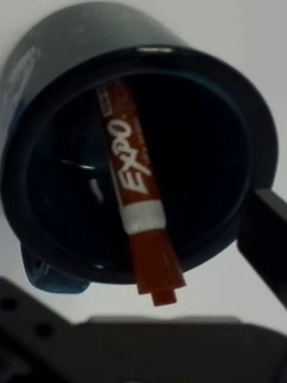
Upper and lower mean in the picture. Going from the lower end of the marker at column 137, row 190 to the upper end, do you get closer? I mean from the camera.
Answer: nope
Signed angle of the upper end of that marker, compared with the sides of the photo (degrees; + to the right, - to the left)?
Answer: -13
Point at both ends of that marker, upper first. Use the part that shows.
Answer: column 111, row 81 and column 163, row 305
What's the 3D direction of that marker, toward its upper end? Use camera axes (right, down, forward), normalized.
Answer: (-0.21, -0.96, 0.16)
